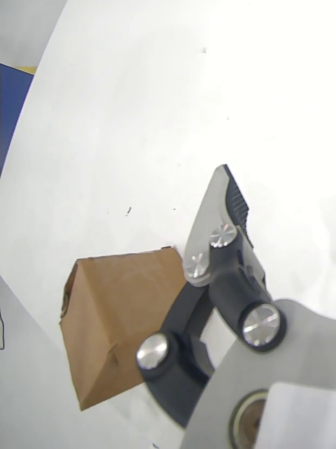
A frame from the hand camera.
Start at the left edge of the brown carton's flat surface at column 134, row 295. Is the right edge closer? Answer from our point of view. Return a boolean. false
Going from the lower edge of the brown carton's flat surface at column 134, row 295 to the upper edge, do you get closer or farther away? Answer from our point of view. farther away
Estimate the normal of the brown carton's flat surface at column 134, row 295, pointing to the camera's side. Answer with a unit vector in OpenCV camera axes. x=0.38, y=-0.71, z=-0.59
